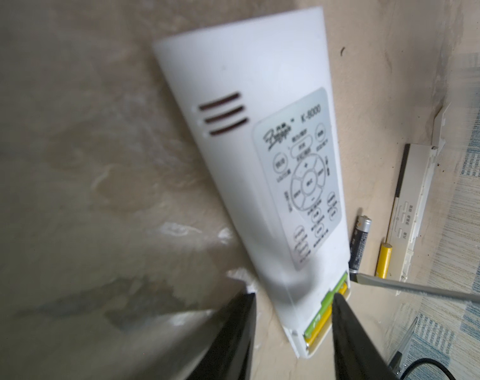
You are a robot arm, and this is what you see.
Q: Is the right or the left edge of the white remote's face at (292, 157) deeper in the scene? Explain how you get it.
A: Normal (right, down, forward): x=0.52, y=0.26, z=-0.82
Result: Right
